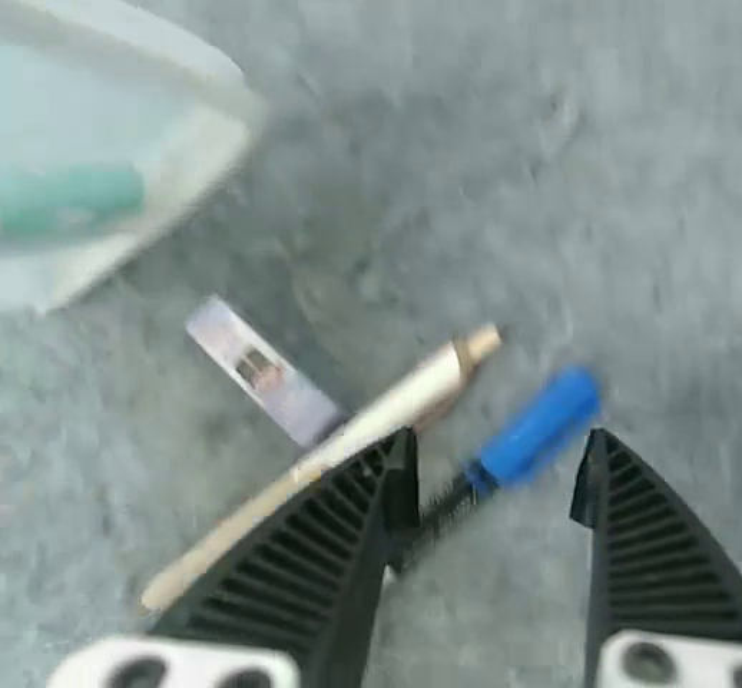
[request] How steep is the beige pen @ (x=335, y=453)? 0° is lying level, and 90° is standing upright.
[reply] 3 degrees.
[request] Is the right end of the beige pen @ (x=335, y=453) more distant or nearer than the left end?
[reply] Nearer.
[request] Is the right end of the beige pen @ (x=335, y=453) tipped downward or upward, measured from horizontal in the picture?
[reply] Upward.
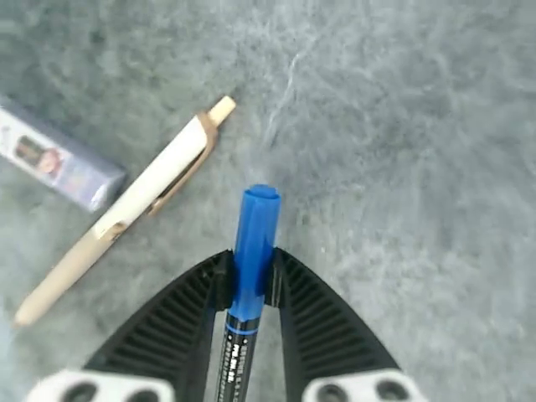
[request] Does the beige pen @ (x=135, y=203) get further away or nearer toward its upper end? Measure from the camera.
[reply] Nearer.
